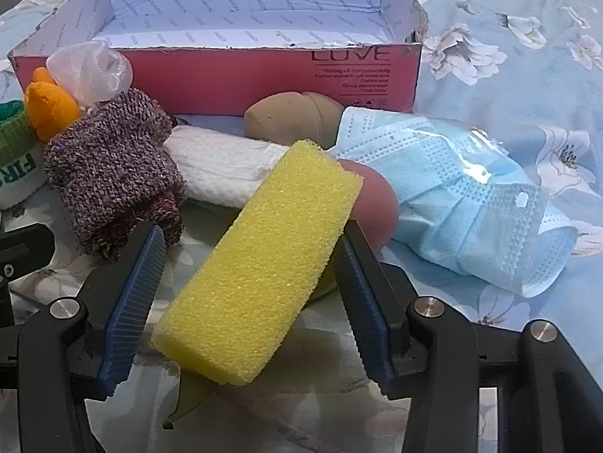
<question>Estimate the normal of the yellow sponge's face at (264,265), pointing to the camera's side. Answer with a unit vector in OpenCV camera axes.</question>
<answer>[0.11, -0.43, -0.89]</answer>
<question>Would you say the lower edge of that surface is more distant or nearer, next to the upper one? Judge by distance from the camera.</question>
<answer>Nearer</answer>
